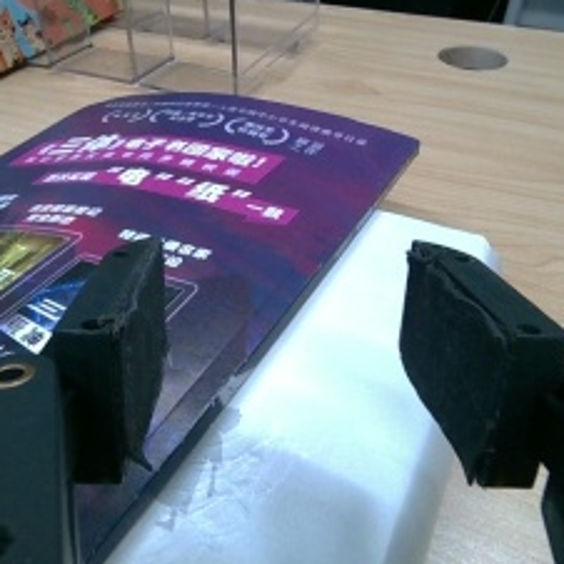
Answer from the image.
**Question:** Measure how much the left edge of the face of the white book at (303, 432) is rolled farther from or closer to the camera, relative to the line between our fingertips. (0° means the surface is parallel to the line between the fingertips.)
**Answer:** farther by 2°

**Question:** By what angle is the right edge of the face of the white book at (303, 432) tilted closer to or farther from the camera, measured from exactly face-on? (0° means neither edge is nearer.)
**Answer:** farther by 4°

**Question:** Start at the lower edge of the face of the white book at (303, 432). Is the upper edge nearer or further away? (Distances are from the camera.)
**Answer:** further away

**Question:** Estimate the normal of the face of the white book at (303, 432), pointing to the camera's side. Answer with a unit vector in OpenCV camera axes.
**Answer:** [0.03, -0.72, -0.70]

